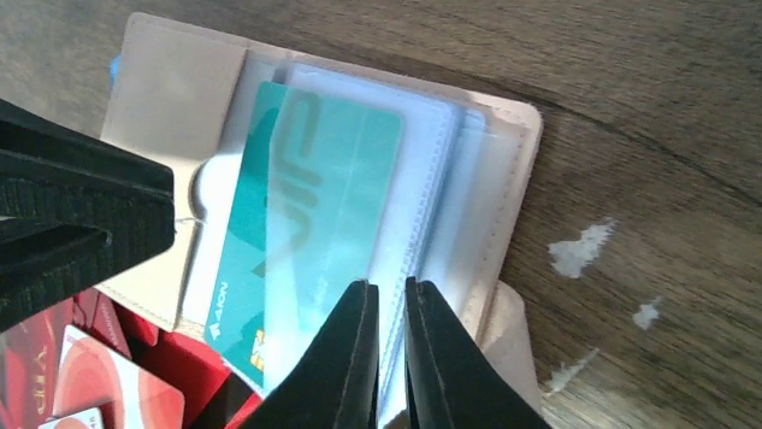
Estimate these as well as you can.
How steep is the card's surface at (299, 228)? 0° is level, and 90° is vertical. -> 2 degrees
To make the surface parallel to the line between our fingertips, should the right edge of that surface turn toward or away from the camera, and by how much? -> Turn it 32 degrees away from the camera
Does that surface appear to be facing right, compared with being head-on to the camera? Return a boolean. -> False
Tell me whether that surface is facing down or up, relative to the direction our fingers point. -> Up
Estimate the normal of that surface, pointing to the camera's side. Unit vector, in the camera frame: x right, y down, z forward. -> x=-0.54, y=0.05, z=-0.84
